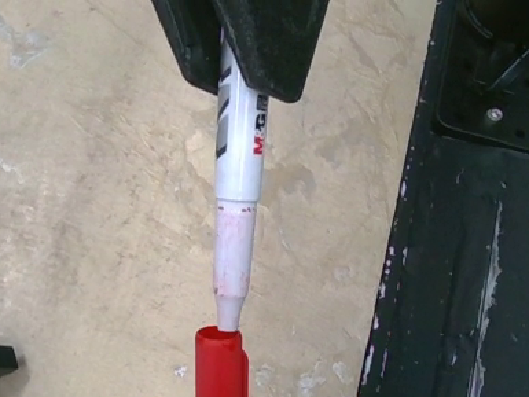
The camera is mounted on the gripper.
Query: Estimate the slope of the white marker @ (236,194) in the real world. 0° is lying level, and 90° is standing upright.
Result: 35°
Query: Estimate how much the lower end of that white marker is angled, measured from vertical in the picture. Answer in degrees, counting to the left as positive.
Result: 3
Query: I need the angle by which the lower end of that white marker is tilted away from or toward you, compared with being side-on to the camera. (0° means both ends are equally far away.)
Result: away by 7°
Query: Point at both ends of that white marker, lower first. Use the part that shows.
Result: (229,331) and (244,43)
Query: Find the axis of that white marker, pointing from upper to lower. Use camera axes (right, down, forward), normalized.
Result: [-0.07, 0.99, 0.12]
